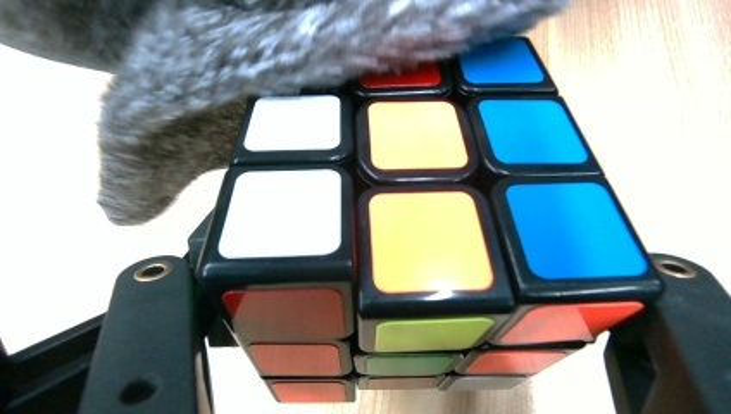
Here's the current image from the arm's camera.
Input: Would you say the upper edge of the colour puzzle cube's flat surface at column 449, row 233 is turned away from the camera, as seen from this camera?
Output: yes
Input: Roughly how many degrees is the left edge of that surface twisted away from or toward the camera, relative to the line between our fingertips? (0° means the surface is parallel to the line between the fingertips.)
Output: 0 degrees
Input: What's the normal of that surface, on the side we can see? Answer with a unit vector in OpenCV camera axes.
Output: (0.00, -0.55, -0.84)
